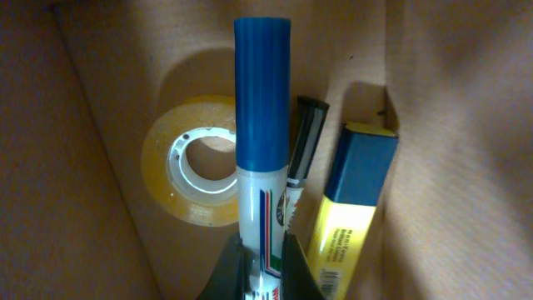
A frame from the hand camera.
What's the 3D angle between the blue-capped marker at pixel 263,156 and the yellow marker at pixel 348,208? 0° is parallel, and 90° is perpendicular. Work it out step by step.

Ends: upper 264,17; lower 262,298
Axis, lower to upper (right, down, forward): [0.01, -0.98, -0.22]
Other ends: upper 372,125; lower 323,297
Other axis, lower to upper: [0.12, -0.92, -0.38]
Result: 12°

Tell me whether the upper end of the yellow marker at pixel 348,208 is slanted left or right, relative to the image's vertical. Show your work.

Ends: upper 372,125; lower 323,297
Result: right

